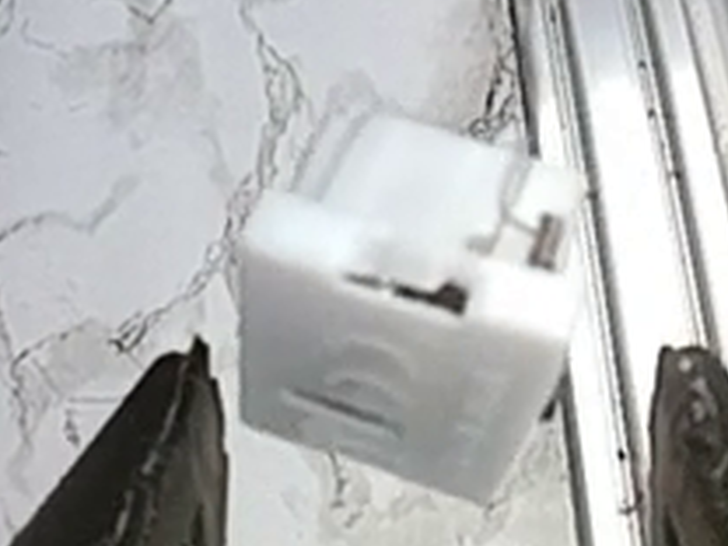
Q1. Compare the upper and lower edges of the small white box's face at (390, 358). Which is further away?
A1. lower

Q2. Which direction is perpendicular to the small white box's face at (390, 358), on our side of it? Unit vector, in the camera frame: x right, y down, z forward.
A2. (-0.29, 0.74, -0.60)

